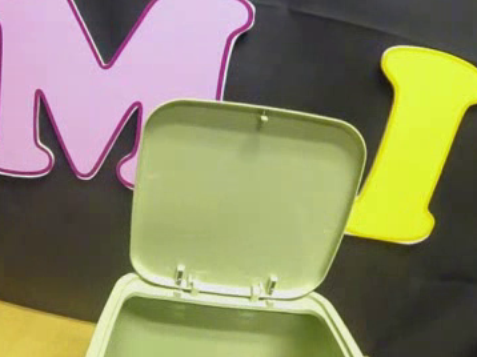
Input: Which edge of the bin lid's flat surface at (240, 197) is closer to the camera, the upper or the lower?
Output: The upper edge.
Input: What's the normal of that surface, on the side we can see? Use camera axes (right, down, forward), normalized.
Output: (0.05, 0.32, -0.95)
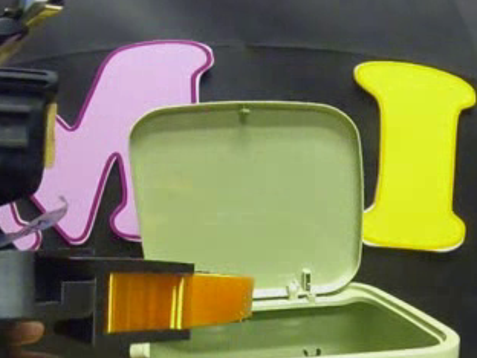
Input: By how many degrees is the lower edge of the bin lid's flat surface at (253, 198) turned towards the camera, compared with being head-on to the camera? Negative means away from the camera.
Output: -6
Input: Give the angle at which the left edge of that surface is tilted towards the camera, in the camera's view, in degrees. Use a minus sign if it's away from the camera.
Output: 8
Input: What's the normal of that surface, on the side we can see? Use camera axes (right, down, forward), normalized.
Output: (0.11, 0.05, -0.99)
